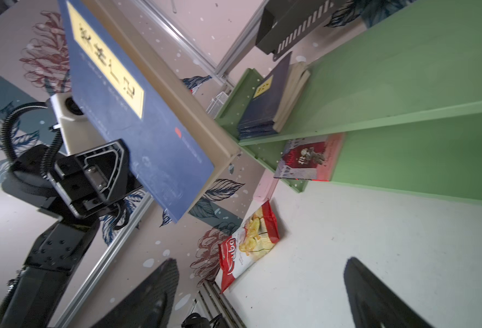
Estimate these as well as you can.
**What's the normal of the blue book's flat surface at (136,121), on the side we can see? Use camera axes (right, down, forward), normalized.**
x=-0.59, y=0.44, z=-0.68

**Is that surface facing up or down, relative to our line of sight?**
Down

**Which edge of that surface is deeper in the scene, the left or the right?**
The left edge

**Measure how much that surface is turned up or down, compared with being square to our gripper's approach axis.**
Down by 4 degrees

